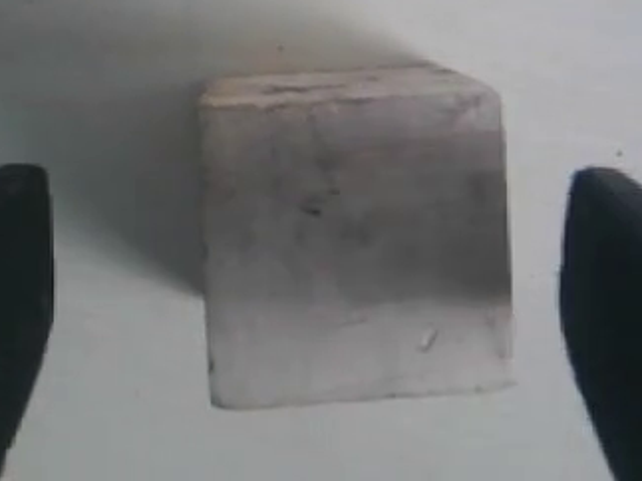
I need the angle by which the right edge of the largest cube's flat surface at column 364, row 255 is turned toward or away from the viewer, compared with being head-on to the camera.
5 degrees away.
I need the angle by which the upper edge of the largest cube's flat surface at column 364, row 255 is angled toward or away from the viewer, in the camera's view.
14 degrees toward.
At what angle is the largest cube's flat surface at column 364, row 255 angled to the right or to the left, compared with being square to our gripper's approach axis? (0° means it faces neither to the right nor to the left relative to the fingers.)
0 degrees.
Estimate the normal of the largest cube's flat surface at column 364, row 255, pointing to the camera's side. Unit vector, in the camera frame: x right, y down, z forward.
[0.04, 0.23, -0.97]
